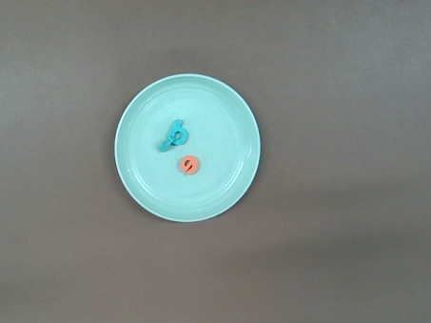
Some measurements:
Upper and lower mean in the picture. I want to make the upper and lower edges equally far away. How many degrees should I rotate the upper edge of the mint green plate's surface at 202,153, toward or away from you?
Turn it away from me by 5 degrees
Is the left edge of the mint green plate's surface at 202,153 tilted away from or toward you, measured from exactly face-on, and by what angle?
Toward me by 4 degrees
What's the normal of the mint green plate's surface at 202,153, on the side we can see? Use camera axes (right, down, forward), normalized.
x=0.11, y=0.10, z=-0.99
